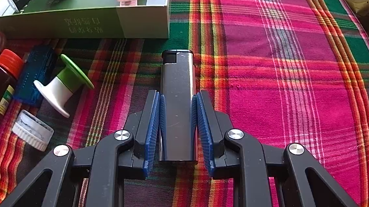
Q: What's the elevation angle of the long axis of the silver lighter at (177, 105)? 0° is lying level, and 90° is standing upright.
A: 5 degrees
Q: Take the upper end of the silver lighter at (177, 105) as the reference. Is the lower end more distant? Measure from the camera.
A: nope
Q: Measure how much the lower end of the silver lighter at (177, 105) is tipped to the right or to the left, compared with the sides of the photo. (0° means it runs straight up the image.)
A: 1 degree left
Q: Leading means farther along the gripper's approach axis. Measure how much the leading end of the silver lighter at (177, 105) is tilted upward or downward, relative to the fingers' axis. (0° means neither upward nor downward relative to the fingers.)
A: 41 degrees up
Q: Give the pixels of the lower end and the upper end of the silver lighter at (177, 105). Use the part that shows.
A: (176, 161) and (177, 49)
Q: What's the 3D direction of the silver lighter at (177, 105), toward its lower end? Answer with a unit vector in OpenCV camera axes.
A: x=0.01, y=0.95, z=-0.30
